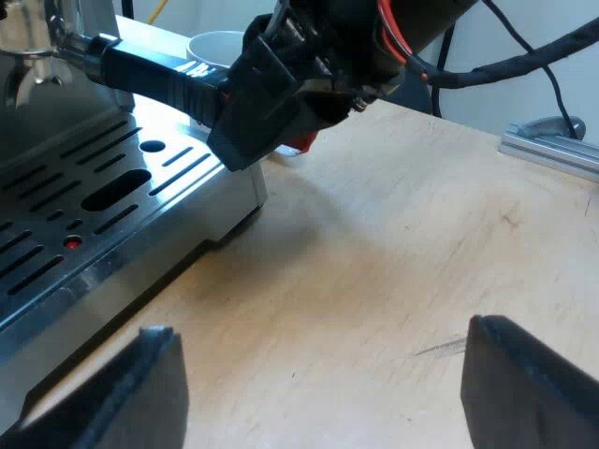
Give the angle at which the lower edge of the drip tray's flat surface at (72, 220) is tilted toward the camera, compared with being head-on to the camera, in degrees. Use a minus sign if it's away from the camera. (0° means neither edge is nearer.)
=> 53
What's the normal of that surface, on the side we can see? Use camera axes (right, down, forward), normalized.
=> x=0.09, y=-0.78, z=-0.62
